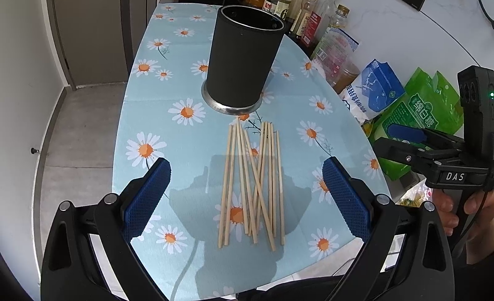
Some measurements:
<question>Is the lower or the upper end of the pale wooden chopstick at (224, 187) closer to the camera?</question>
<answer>lower</answer>
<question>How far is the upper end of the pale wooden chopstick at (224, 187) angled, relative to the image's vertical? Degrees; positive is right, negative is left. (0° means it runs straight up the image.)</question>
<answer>5</answer>
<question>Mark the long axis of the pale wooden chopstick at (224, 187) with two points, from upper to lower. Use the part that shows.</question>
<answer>(230, 125) and (220, 248)</answer>
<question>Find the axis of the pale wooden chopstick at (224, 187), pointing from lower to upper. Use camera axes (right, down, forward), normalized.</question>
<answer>[0.03, -0.85, 0.53]</answer>
